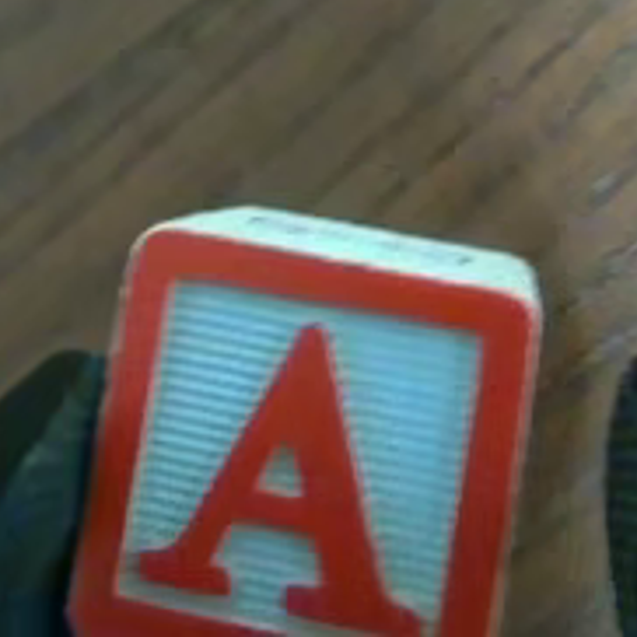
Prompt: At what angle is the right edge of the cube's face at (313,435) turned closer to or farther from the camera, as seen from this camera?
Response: 7 degrees closer

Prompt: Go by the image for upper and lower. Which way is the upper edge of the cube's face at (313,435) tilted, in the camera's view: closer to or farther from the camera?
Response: closer

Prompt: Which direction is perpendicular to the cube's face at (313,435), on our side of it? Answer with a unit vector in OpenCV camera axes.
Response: x=-0.11, y=0.13, z=-0.98

